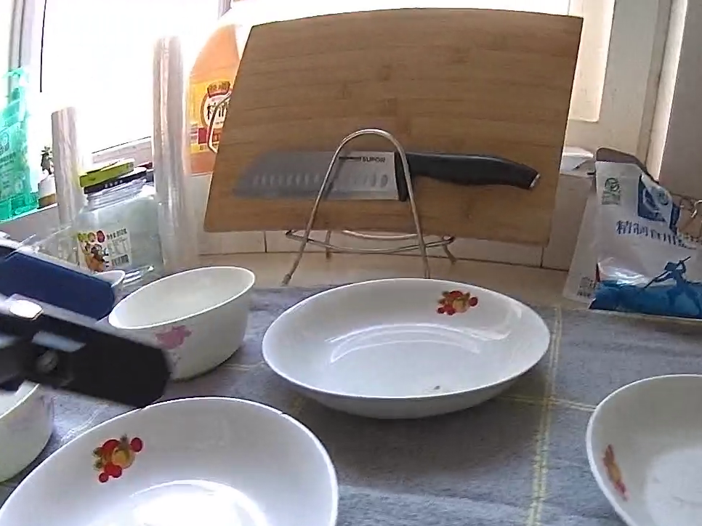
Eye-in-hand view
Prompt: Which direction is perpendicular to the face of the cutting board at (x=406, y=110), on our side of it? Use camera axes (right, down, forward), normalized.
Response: x=-0.35, y=-0.12, z=-0.93

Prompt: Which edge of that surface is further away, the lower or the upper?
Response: upper

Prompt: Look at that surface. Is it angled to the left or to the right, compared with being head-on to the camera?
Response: left

